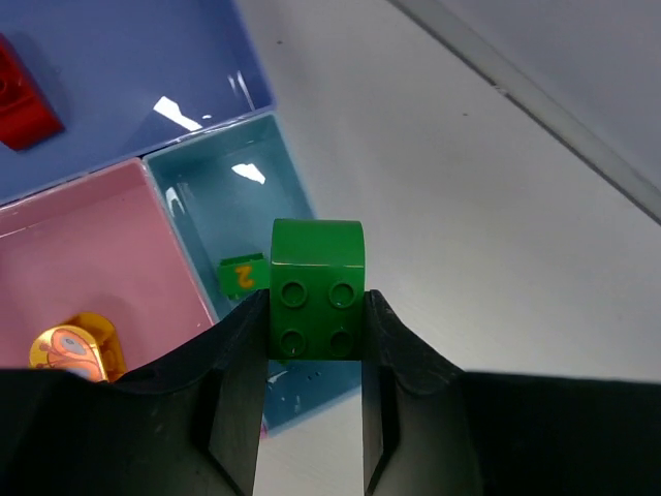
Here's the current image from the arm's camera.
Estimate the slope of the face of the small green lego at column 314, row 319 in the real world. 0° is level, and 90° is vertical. 12 degrees
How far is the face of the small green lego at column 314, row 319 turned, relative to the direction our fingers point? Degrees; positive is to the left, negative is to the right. -3
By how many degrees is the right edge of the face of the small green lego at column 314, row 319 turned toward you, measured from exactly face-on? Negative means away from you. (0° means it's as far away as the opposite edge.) 0
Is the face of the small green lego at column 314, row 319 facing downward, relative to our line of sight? yep
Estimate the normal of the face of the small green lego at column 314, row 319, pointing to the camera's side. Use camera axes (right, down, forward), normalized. [0.04, 0.12, -0.99]
